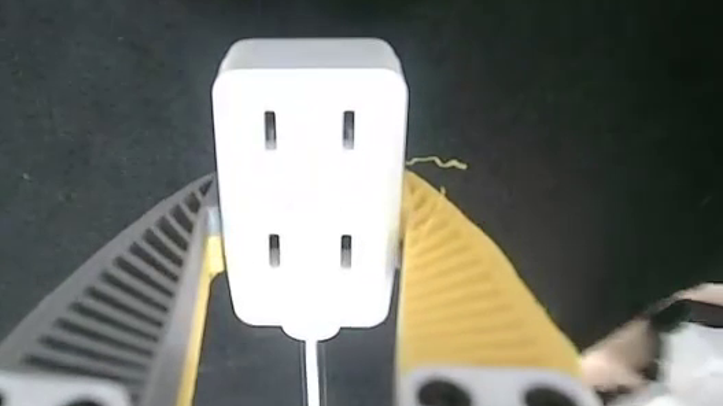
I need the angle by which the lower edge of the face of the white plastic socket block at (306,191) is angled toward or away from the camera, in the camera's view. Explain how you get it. Normal (right, down, forward): (0.08, 0.56, -0.82)
Result: Away by 33°.
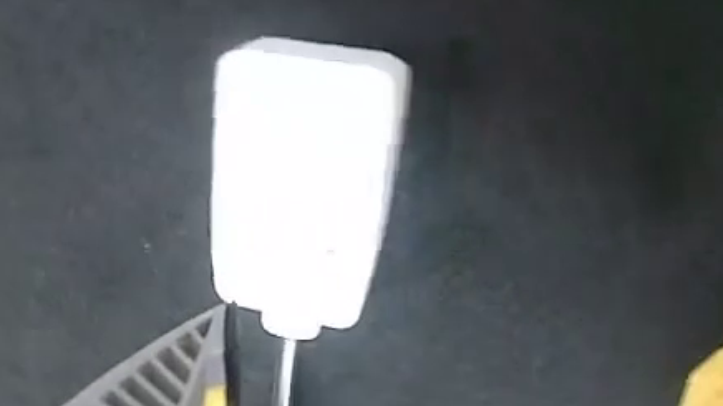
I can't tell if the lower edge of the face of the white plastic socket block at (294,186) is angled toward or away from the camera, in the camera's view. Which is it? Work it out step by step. Normal (right, down, forward): (-0.24, 0.41, -0.88)
Result: Away.
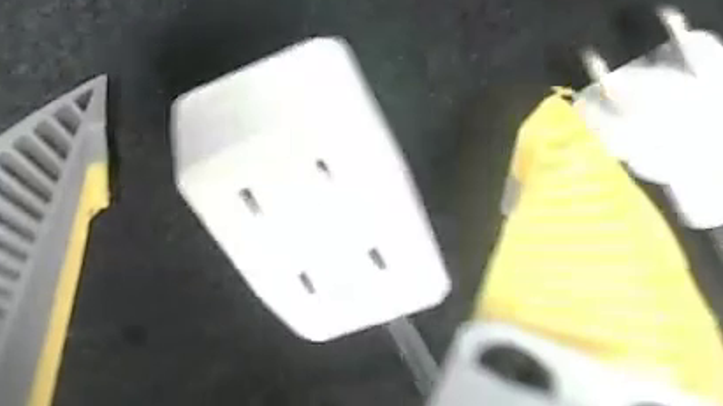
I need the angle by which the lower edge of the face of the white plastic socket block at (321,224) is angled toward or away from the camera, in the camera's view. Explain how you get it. Normal (right, down, forward): (0.21, 0.74, -0.64)
Result: Away by 50°.
